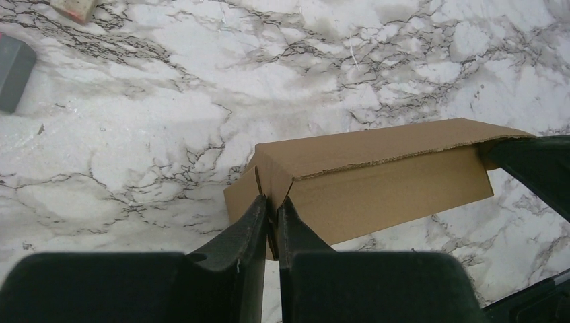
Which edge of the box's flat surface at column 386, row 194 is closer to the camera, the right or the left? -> left
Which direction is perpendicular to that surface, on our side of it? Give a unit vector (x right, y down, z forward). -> [0.33, -0.05, -0.94]
